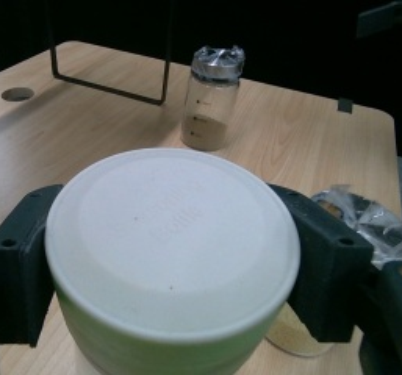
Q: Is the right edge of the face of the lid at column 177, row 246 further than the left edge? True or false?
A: True.
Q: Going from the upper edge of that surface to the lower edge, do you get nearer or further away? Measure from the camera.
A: Nearer.
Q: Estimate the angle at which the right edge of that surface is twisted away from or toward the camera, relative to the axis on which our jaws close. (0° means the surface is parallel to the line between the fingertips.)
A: 0°.
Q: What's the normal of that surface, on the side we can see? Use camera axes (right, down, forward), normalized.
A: x=0.16, y=-0.71, z=-0.69
